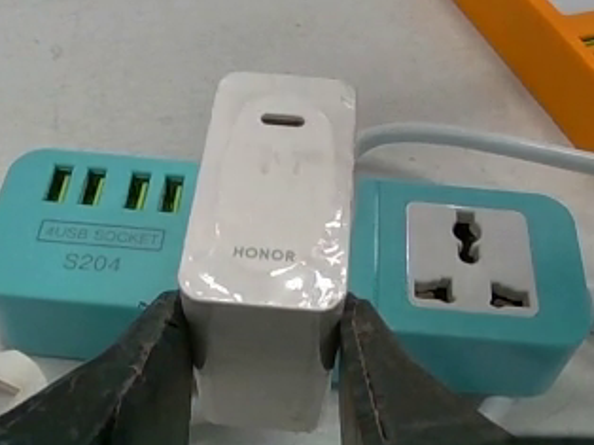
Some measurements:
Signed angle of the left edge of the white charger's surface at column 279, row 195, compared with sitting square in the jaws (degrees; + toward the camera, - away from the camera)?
2
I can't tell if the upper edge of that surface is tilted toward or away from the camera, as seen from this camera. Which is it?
away
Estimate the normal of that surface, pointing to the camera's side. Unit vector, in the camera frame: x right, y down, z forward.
(0.03, -0.58, -0.81)
